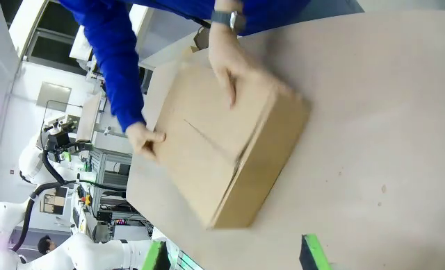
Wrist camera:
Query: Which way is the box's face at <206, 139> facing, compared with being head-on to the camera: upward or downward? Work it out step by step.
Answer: Normal (right, down, forward): (-0.75, -0.24, -0.61)
Result: Up.
